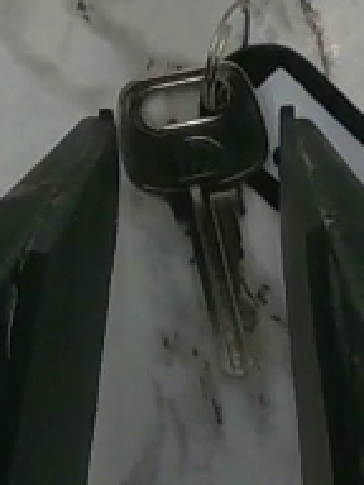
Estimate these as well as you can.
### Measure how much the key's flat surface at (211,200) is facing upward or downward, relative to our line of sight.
18° down

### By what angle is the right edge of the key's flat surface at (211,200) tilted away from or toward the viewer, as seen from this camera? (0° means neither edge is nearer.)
5° toward

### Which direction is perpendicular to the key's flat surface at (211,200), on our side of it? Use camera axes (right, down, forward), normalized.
x=-0.10, y=0.35, z=-0.93

